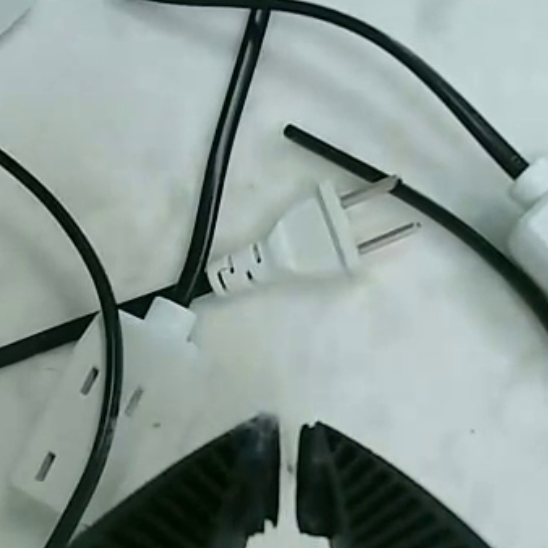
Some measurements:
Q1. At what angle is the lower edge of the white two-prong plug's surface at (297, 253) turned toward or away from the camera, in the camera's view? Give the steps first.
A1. Normal (right, down, forward): (-0.35, -0.09, -0.93)
Result: 7 deg toward the camera

